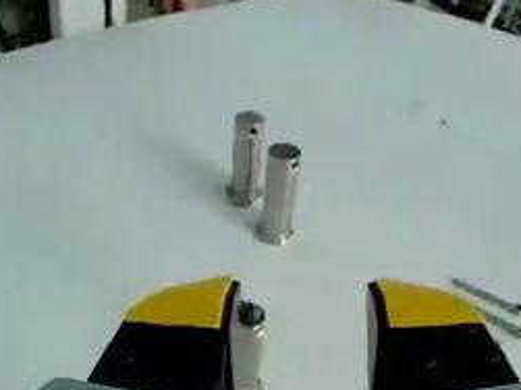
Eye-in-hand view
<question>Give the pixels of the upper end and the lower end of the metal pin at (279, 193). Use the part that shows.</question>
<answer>(285, 143) and (274, 242)</answer>
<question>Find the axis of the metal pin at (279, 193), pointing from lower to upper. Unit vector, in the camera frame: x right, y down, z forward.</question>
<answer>x=0.07, y=-0.80, z=-0.59</answer>
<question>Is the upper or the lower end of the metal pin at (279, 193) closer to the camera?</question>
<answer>Upper</answer>
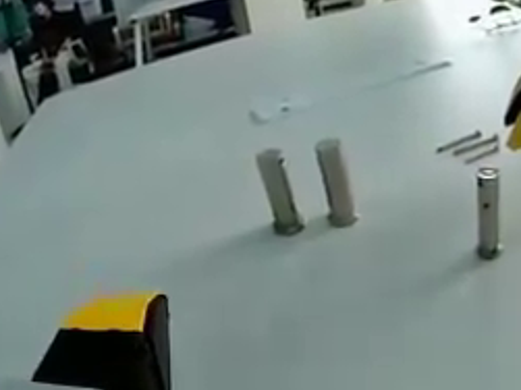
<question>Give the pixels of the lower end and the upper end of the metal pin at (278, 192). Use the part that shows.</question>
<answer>(291, 234) and (267, 149)</answer>
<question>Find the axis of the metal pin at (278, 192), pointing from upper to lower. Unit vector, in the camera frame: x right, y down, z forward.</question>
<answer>x=0.25, y=0.84, z=0.49</answer>
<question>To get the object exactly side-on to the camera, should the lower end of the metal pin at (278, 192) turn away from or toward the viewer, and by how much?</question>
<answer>Turn it 30° toward the viewer</answer>
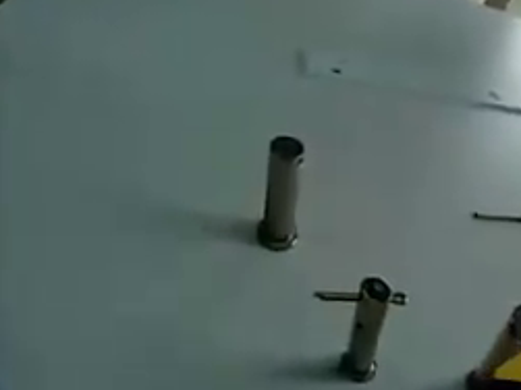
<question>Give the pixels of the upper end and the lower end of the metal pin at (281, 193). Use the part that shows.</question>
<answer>(289, 136) and (277, 250)</answer>
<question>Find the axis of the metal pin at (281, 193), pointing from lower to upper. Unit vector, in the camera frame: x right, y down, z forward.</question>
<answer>x=0.07, y=-0.76, z=-0.64</answer>
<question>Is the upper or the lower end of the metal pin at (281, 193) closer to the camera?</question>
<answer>Upper</answer>
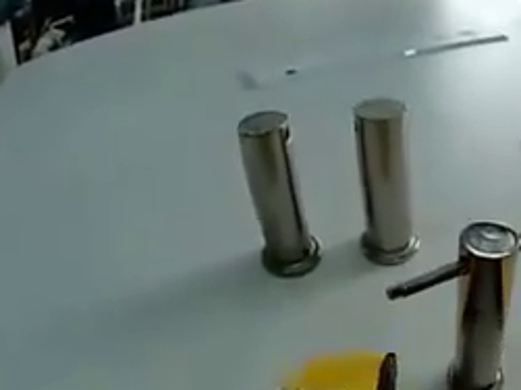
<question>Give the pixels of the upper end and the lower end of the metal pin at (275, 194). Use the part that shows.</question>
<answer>(256, 112) and (298, 275)</answer>
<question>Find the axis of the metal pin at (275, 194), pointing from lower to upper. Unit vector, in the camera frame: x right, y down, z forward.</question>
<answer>x=-0.23, y=-0.81, z=-0.53</answer>
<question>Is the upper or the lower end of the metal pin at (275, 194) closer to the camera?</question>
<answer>Upper</answer>
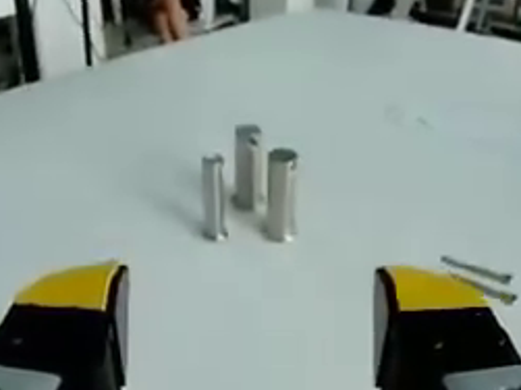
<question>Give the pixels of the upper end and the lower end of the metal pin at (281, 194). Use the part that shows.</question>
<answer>(282, 148) and (279, 239)</answer>
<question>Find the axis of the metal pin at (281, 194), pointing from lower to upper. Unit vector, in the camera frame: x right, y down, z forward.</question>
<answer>x=0.00, y=-0.85, z=-0.53</answer>
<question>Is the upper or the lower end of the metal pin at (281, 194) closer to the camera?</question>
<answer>Upper</answer>
